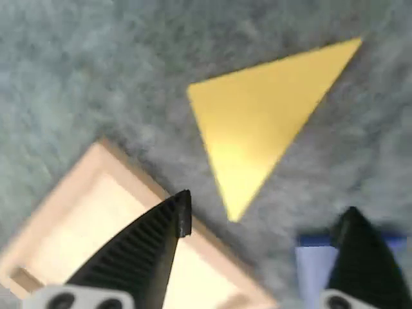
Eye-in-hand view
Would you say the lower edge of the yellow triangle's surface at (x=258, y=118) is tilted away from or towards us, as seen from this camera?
away from us

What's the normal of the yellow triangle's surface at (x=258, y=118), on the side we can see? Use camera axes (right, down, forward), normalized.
[-0.23, 0.31, -0.92]

